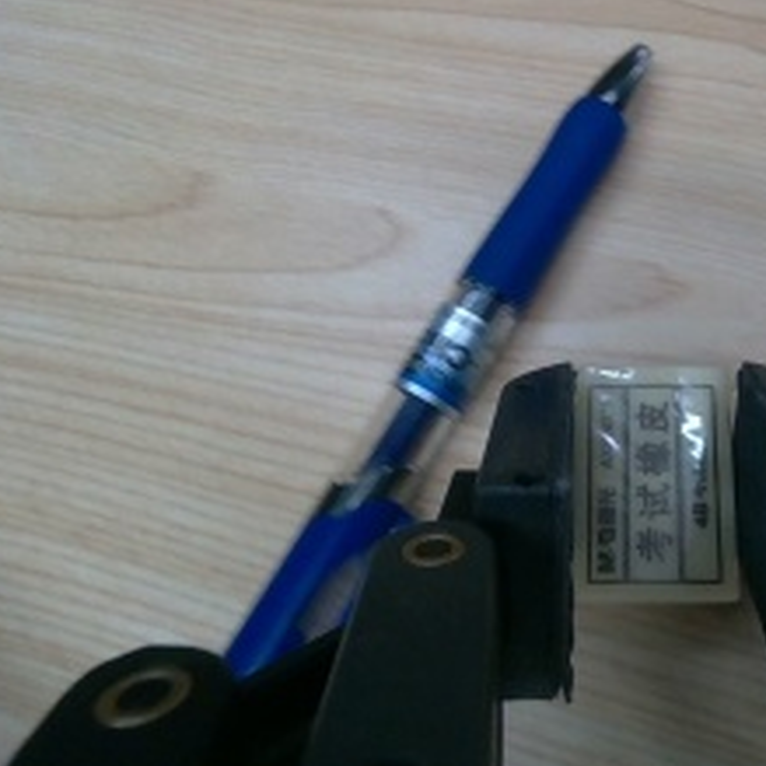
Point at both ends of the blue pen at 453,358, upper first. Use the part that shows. 645,47 and 255,683
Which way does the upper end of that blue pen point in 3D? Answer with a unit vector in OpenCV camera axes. [0.52, -0.85, 0.12]
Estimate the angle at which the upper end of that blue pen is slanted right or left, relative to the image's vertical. Right by 32 degrees.
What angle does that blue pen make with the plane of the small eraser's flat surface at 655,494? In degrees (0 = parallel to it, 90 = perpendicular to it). 2 degrees.
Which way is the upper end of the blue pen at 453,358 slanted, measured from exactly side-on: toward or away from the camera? Away from the camera.
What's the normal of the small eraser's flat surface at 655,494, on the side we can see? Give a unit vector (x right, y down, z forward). [-0.22, -0.30, -0.93]
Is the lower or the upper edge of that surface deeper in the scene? The upper edge.
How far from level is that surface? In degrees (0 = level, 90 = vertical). 8 degrees.
